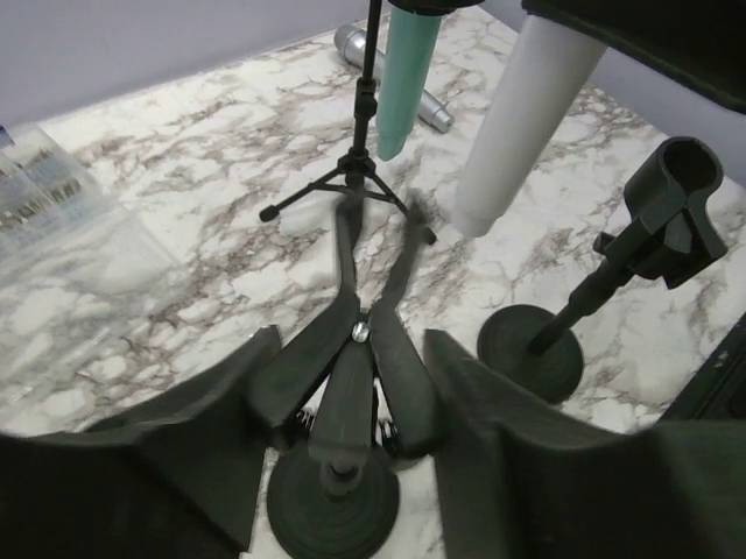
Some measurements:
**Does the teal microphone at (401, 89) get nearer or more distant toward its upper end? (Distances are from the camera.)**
Nearer.

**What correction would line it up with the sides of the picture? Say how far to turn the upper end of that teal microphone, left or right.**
Turn it 11° left.

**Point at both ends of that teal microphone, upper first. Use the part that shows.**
(416, 10) and (387, 161)

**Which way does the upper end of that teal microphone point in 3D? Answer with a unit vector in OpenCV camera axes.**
(0.11, -0.50, -0.86)

